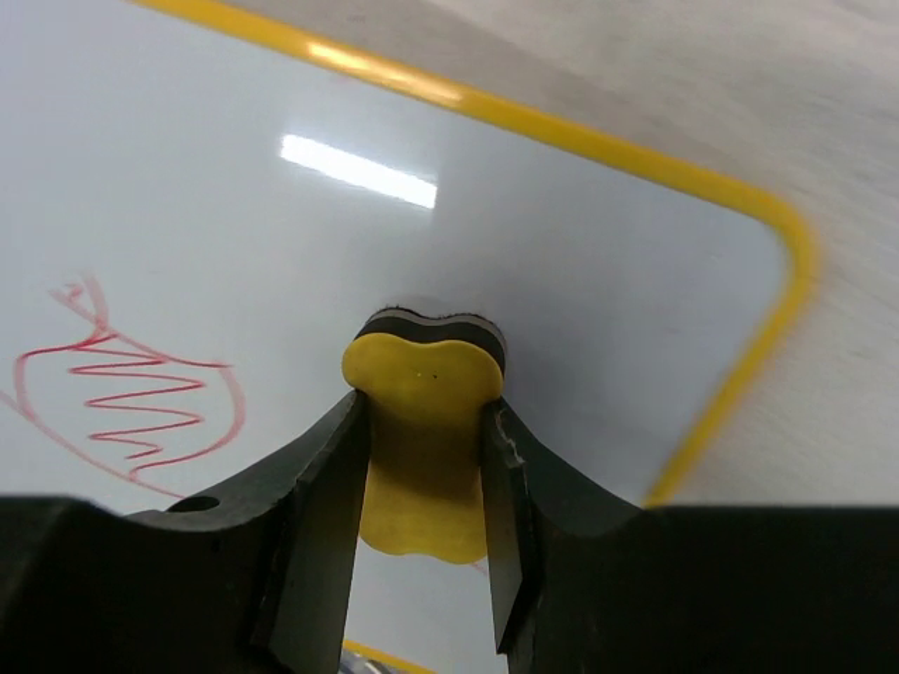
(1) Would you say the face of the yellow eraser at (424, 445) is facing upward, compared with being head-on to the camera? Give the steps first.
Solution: Normal (right, down, forward): x=-0.15, y=0.42, z=-0.89
Result: no
